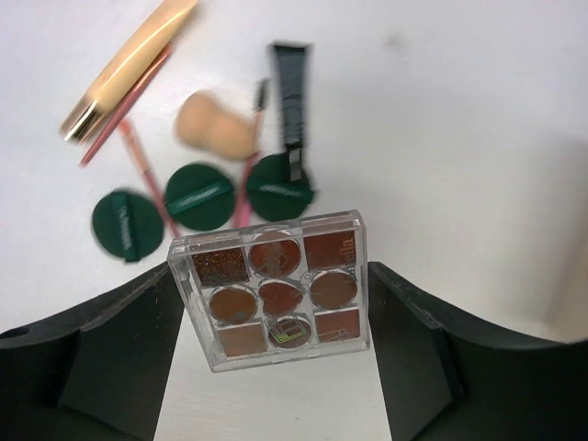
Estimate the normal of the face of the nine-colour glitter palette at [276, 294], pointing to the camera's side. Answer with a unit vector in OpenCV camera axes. (0.07, 0.45, -0.89)
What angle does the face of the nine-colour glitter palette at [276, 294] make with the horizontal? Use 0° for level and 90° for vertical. 18°
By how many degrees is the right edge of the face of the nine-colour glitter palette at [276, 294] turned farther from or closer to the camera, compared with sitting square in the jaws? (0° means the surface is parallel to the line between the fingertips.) 4° farther from the camera
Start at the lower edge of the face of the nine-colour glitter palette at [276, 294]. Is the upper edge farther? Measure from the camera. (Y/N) N
